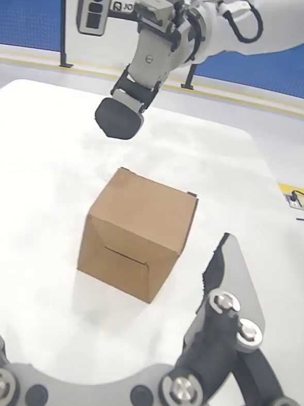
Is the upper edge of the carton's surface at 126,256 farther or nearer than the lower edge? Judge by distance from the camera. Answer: Nearer
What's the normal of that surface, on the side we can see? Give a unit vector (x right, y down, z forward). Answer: [-0.25, 0.53, -0.81]
